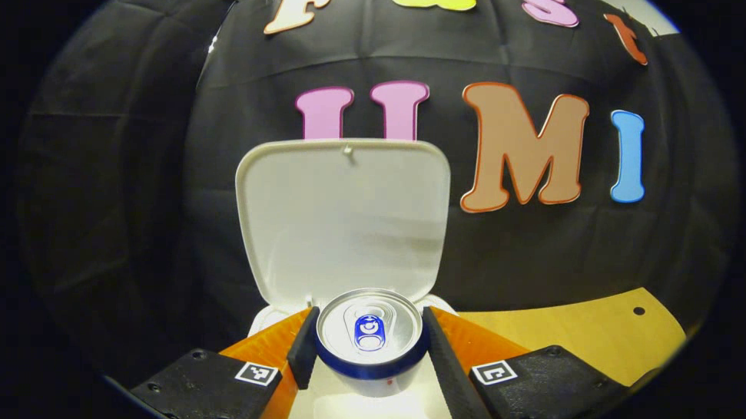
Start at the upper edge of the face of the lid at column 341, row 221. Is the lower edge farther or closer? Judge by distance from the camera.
Farther
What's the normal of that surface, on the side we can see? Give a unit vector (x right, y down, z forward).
x=0.21, y=0.28, z=-0.94
